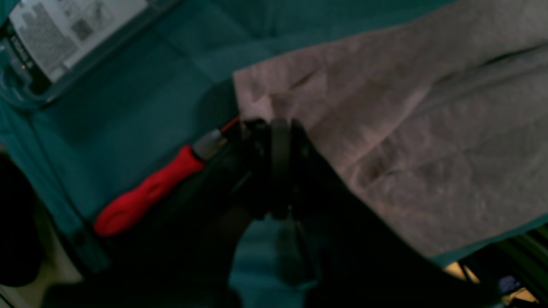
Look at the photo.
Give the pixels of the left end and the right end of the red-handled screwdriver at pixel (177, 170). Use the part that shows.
(97, 234) and (240, 120)
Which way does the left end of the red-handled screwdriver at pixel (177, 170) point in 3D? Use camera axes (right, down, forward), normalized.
x=-0.79, y=0.59, z=0.12
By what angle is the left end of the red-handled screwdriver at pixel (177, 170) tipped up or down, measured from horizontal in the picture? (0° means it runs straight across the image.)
down by 38 degrees
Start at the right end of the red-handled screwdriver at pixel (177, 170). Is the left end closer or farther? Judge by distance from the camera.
farther
